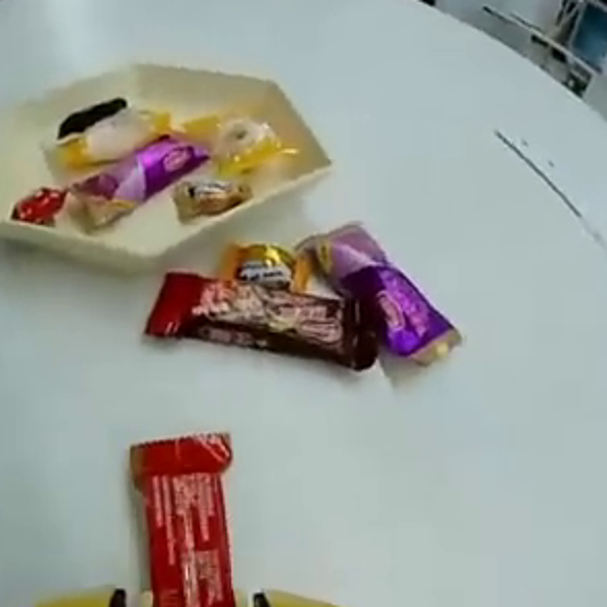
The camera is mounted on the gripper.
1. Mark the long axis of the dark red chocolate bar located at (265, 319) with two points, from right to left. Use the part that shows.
(379, 342) and (150, 300)
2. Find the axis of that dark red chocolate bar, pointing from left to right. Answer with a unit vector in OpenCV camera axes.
[0.98, 0.18, 0.07]
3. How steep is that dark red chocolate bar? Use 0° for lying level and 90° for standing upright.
2 deg
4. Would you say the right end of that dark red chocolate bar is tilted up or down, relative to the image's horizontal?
down
